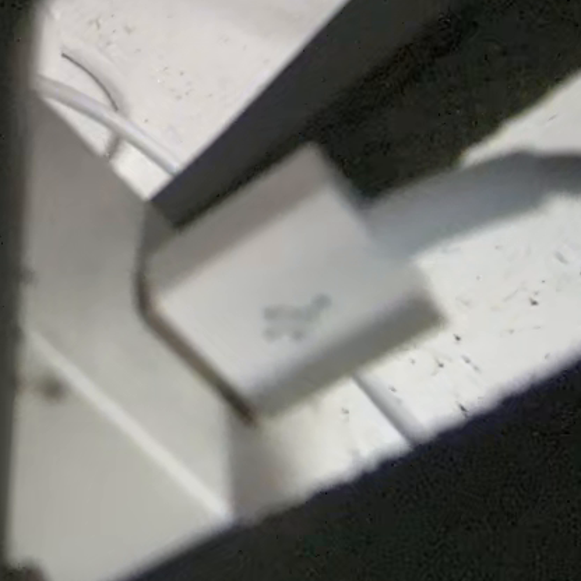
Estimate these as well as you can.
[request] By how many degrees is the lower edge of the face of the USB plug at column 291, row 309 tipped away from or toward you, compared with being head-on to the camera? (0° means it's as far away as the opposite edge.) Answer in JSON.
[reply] {"direction": "away", "degrees": 29}
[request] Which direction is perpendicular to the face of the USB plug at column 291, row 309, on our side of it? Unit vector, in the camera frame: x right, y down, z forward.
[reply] [0.21, 0.45, -0.87]
